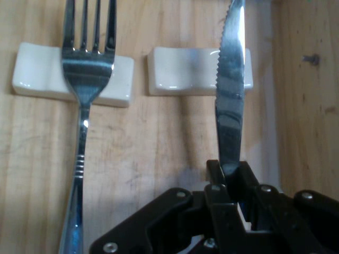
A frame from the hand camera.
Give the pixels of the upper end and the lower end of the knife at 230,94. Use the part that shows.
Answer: 234,0 and 227,182
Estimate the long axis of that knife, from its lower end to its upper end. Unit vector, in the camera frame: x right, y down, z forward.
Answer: [0.00, -0.99, -0.14]
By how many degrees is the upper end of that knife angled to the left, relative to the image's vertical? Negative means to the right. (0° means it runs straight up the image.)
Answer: -2
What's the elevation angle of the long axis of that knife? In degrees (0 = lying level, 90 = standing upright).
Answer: 20 degrees
